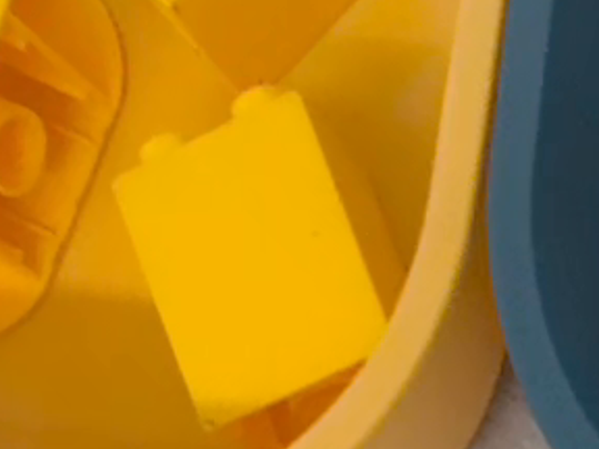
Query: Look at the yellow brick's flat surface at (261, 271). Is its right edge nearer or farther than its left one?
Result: Nearer.
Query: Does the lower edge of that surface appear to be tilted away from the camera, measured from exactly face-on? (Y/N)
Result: N
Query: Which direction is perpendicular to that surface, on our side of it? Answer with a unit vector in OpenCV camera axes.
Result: x=-0.36, y=-0.31, z=-0.88
